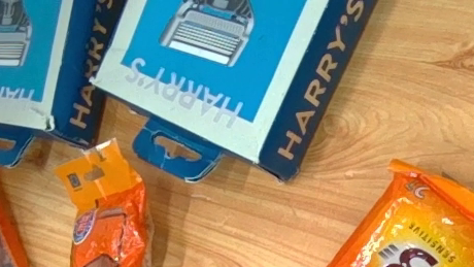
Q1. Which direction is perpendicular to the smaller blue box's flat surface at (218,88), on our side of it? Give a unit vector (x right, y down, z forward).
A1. x=-0.53, y=-0.34, z=-0.77

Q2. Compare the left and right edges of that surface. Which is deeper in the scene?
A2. the left edge

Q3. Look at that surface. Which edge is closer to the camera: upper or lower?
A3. the lower edge

